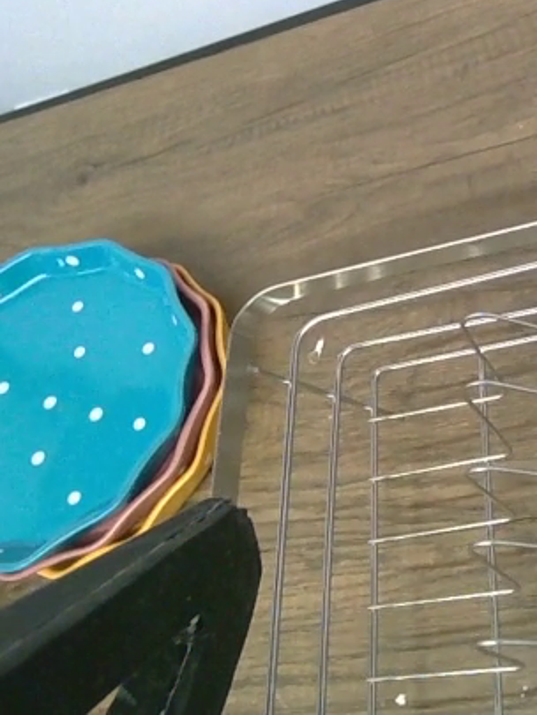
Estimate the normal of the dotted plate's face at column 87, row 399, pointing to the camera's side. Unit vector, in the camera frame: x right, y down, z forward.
[-0.48, -0.33, -0.81]
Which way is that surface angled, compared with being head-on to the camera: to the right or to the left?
left
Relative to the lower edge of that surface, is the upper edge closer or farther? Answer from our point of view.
farther
